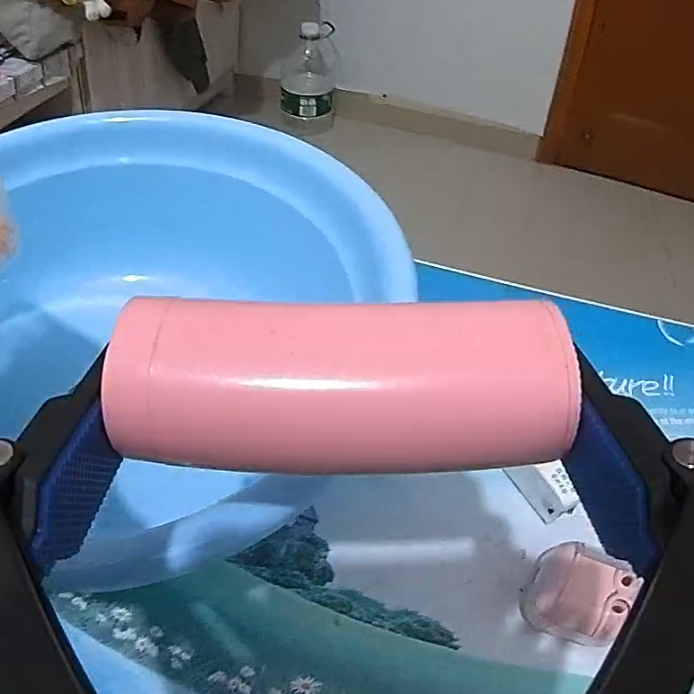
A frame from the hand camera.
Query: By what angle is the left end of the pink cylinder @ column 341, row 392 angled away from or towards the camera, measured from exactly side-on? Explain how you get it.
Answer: Ends: left column 101, row 381; right column 580, row 377
Axis, right to left (right, down, forward): [-1.00, 0.01, -0.04]
Result: 2° towards
